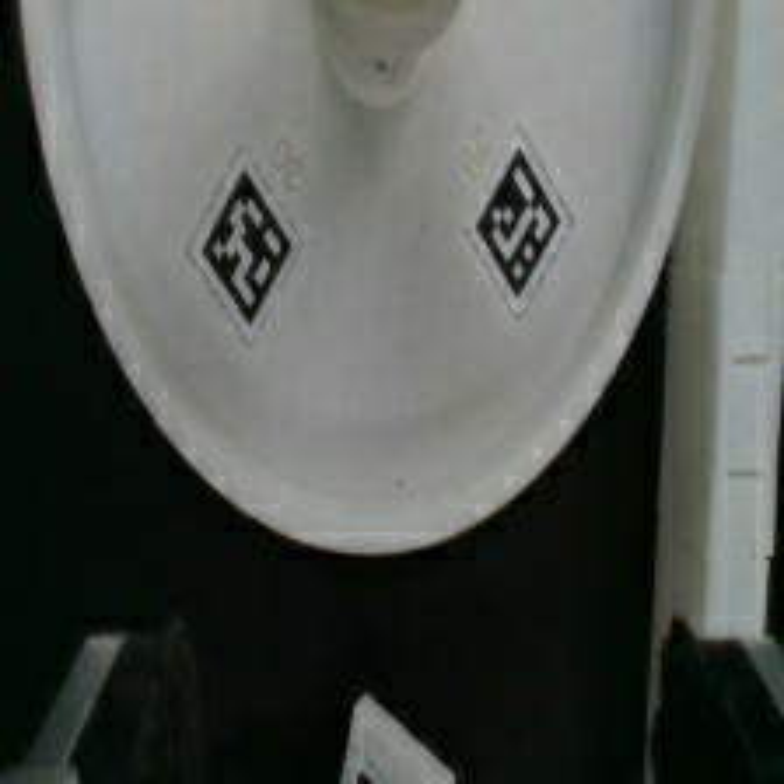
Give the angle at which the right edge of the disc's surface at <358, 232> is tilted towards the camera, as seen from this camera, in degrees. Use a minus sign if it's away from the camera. 0
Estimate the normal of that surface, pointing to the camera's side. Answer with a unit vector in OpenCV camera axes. x=0.05, y=0.15, z=-0.99
